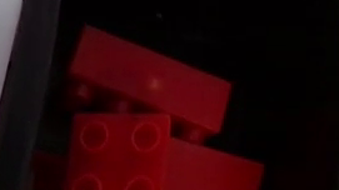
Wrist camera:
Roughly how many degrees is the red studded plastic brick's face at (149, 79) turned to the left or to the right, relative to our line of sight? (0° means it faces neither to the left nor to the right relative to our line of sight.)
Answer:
21° right
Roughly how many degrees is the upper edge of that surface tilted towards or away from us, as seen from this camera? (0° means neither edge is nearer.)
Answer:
18° away
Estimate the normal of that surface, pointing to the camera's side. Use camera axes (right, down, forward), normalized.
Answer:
x=0.38, y=-0.27, z=-0.89
